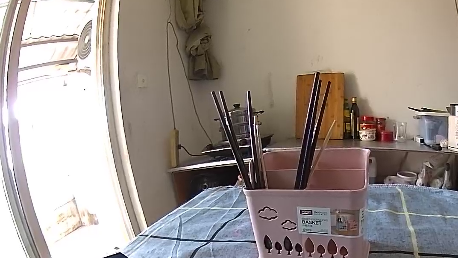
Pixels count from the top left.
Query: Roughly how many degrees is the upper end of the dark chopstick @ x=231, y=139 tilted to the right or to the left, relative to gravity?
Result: 12° left
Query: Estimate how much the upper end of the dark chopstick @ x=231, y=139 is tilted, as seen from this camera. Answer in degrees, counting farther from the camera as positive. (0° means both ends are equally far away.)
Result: 1
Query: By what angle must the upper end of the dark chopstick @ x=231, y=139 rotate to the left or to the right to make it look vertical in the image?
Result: Turn it 21° right
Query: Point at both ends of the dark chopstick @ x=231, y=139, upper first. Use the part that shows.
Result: x=213, y=90 and x=250, y=189
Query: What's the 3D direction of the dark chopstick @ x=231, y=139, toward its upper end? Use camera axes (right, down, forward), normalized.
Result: (-0.36, -0.93, 0.07)
